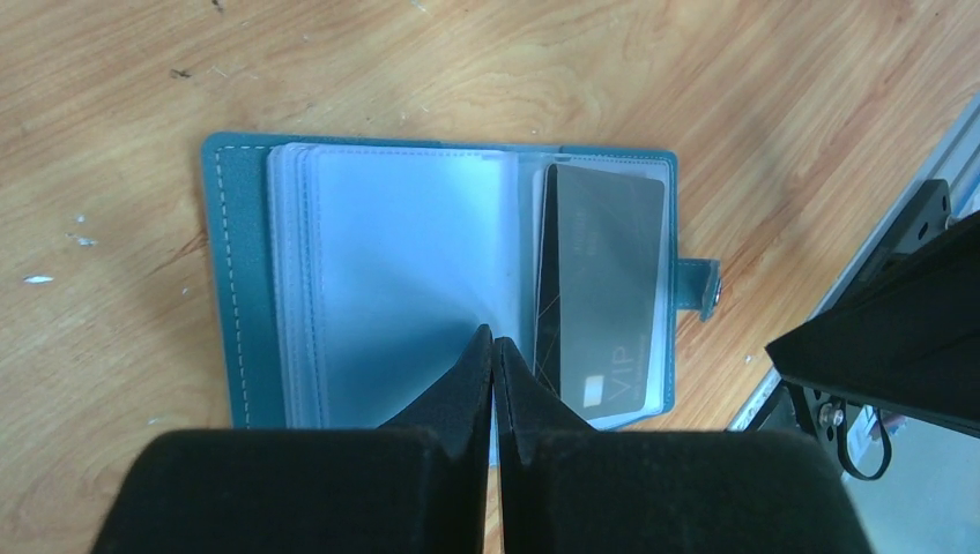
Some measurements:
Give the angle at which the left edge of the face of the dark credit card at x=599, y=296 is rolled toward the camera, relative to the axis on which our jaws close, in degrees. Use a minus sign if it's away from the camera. 35
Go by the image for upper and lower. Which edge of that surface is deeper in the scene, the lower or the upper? Lower
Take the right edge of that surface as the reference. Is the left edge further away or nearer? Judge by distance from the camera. Nearer
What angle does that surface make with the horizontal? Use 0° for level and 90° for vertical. 2°
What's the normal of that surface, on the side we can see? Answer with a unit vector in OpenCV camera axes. [0.54, 0.10, -0.83]
